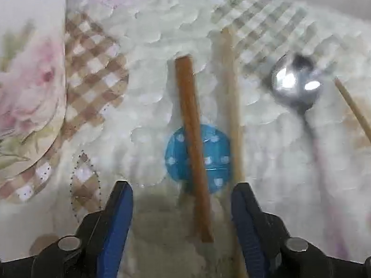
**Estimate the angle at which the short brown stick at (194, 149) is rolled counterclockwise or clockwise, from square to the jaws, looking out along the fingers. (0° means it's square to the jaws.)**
9° counterclockwise

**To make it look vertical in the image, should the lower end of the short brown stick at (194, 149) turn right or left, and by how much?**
turn it 8° left

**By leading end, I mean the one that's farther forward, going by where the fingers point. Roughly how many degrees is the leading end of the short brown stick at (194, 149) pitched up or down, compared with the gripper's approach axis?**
49° up

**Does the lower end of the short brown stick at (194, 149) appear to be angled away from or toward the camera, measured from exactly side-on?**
toward

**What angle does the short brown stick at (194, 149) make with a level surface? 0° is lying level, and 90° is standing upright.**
1°

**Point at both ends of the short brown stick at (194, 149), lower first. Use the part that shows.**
(207, 242) and (181, 56)

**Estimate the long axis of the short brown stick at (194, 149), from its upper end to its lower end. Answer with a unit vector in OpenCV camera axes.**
(0.12, 0.92, -0.37)

